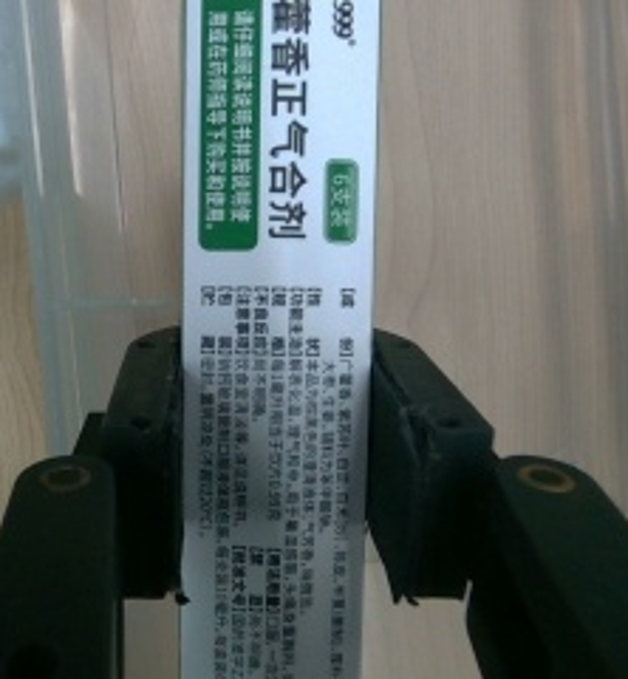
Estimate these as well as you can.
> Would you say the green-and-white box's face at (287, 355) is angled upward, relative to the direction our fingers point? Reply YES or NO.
YES
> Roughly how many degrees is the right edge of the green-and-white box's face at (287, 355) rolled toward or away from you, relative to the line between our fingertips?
1 degree toward.
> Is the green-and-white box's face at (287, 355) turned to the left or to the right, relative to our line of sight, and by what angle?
6 degrees right.
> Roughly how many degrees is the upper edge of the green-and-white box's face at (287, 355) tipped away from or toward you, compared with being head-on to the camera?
4 degrees toward.
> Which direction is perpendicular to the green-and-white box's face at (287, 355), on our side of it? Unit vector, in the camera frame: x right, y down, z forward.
[0.14, 0.04, -0.99]
